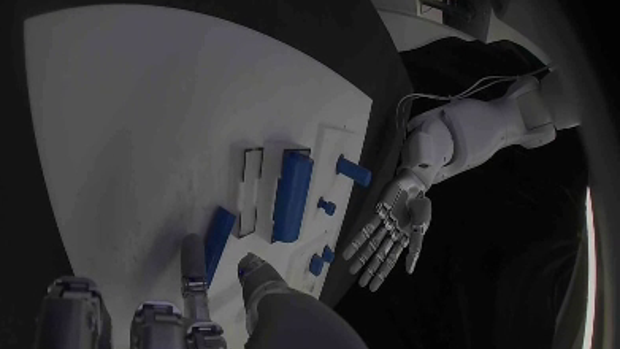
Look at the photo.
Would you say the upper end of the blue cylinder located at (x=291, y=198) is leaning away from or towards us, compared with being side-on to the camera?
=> Towards us
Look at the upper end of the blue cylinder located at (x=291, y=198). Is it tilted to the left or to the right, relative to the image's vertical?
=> To the right
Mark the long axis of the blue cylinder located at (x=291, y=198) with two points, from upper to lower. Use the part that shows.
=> (x=298, y=151) and (x=284, y=243)
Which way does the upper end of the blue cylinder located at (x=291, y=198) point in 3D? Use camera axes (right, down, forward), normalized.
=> x=0.22, y=-0.94, z=-0.25
